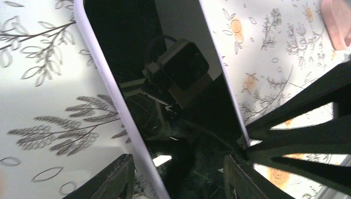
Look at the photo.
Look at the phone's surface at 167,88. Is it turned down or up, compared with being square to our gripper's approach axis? up
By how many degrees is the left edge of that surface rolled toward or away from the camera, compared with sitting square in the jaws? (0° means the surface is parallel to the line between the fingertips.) toward the camera by 30 deg
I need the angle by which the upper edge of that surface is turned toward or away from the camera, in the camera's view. away from the camera by 5 deg
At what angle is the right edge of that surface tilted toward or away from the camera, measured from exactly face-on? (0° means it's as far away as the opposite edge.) away from the camera by 26 deg
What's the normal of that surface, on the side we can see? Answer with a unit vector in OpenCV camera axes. (0.48, -0.02, -0.88)
